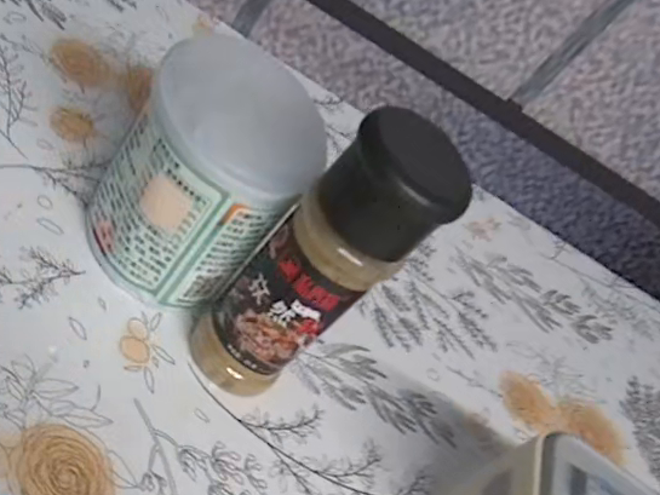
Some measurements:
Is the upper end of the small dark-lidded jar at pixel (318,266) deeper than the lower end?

No.

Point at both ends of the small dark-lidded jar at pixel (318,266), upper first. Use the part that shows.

(445,135) and (208,380)

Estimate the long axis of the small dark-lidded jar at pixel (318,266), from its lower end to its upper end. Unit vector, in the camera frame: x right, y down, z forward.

(0.59, -0.60, -0.53)

